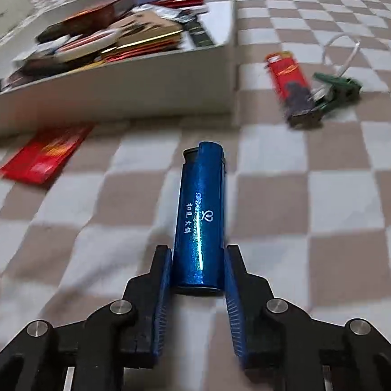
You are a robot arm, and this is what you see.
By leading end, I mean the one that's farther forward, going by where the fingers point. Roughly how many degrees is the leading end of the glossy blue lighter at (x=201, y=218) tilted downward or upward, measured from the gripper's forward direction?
40 degrees up

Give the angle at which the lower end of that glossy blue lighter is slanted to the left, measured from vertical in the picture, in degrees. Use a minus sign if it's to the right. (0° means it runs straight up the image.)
3

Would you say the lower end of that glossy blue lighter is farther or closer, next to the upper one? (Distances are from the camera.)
Closer

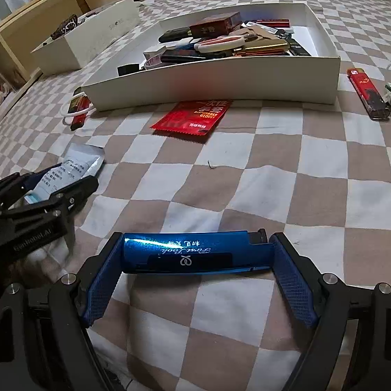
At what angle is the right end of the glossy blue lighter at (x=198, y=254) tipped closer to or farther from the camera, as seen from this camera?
1 degree closer

